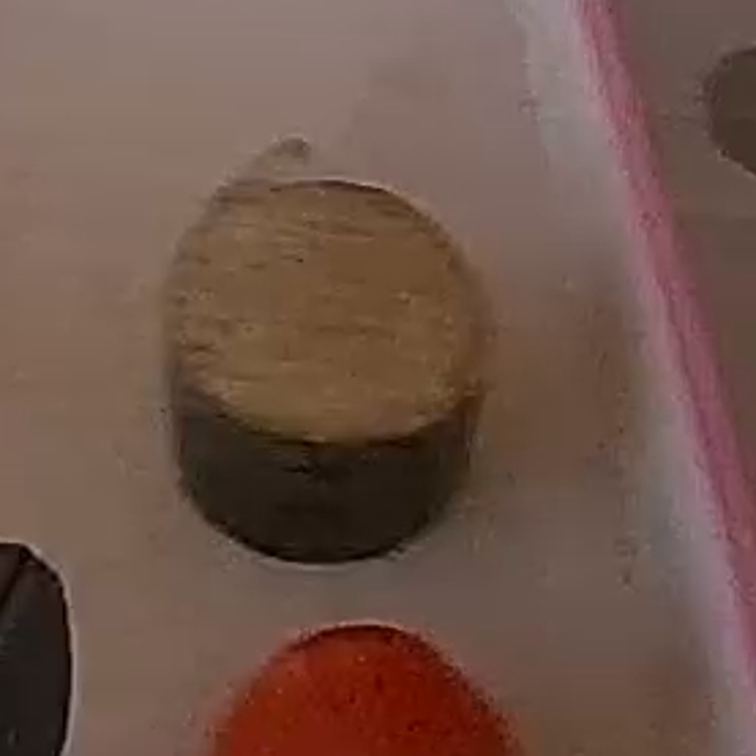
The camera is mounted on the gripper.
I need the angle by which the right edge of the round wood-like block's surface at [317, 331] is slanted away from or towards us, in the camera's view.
5° away
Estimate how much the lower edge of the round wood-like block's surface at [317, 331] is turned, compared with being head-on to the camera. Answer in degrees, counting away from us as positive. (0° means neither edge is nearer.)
-32
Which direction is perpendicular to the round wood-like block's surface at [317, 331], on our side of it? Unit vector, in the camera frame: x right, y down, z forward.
(0.11, -0.51, -0.85)
